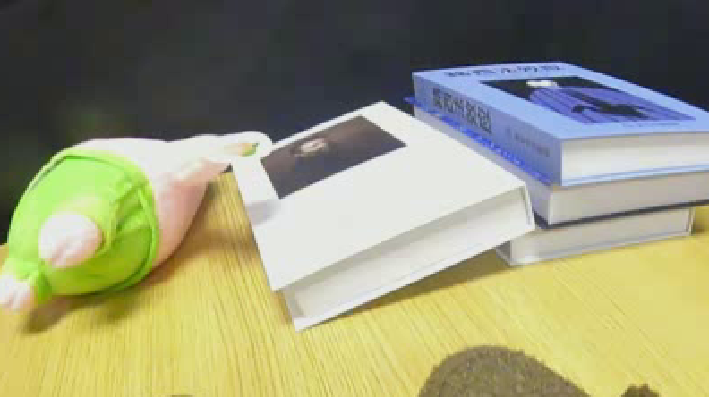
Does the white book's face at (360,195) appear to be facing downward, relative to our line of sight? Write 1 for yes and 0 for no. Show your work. Normal (right, down, forward): x=-0.35, y=-0.83, z=-0.44
Result: 0
